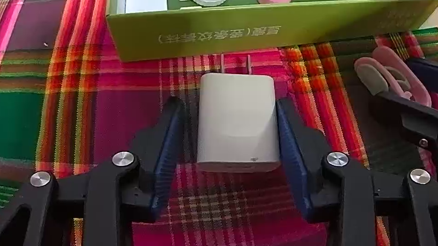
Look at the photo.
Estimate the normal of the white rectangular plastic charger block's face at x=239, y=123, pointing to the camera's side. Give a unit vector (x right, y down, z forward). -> (0.07, -0.27, -0.96)
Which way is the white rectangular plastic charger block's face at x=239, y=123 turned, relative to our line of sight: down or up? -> Up.
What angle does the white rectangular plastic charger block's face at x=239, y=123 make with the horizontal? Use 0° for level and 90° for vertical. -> 4°.
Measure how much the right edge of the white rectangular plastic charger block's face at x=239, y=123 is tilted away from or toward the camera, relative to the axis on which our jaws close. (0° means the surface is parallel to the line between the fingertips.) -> Away by 5°.
